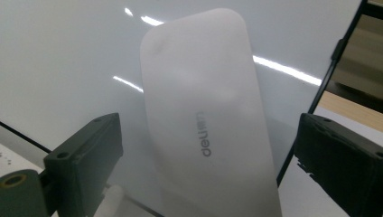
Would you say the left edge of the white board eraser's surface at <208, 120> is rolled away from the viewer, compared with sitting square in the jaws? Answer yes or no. yes
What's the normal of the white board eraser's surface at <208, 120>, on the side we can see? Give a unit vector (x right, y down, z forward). [-0.19, -0.04, -0.98]
